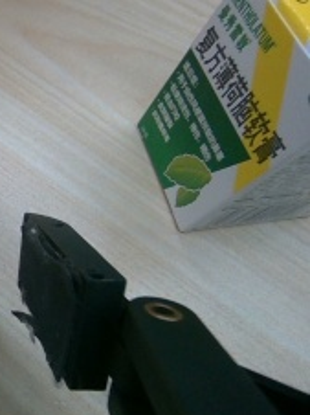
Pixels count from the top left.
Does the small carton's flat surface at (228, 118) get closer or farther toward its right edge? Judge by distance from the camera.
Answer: Closer
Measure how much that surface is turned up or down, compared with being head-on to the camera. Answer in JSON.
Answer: {"direction": "down", "degrees": 5}
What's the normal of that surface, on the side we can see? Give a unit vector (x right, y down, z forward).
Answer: [-0.84, 0.12, -0.53]
